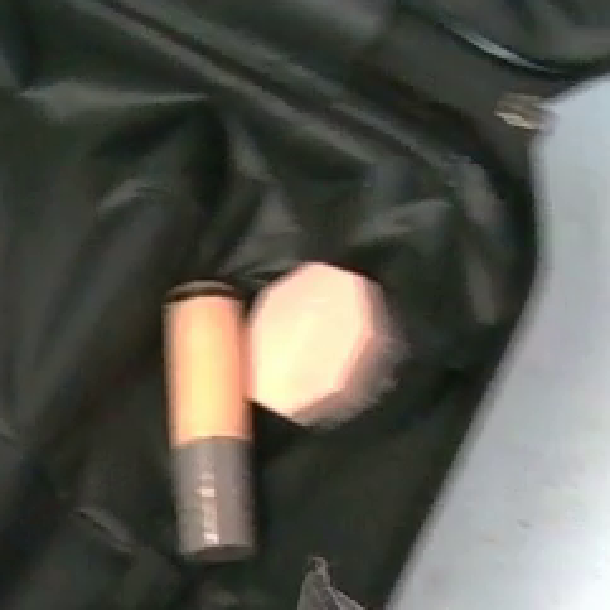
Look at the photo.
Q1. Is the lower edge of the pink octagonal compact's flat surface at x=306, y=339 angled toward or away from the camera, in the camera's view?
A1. toward

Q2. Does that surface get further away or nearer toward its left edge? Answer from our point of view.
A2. further away

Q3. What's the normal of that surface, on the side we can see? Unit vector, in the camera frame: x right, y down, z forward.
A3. (-0.56, -0.42, -0.71)

